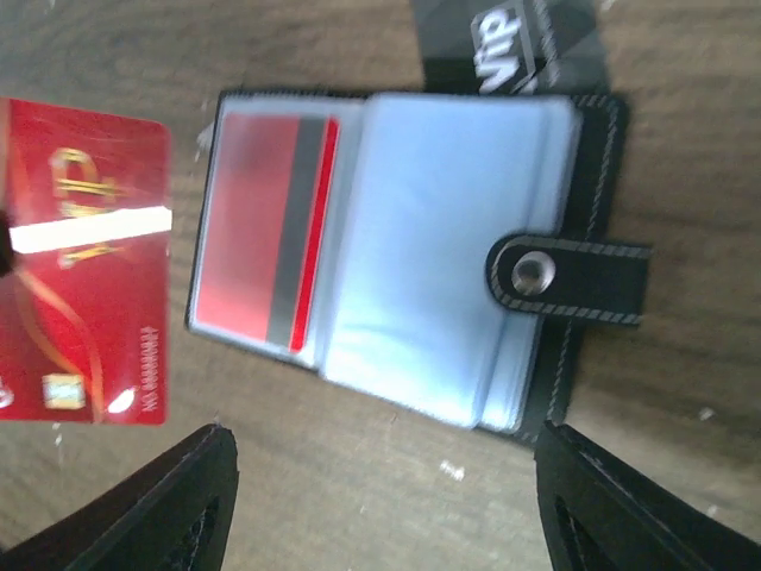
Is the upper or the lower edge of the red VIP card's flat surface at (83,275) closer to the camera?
The upper edge
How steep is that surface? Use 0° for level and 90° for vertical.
41 deg
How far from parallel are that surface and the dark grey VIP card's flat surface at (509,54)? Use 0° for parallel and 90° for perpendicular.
42 deg
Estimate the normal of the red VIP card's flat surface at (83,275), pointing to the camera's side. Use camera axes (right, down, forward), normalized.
(0.16, 0.33, -0.93)
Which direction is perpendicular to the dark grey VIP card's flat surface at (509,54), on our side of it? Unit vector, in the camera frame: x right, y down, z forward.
(-0.46, -0.02, -0.89)
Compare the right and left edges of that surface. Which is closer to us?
The right edge
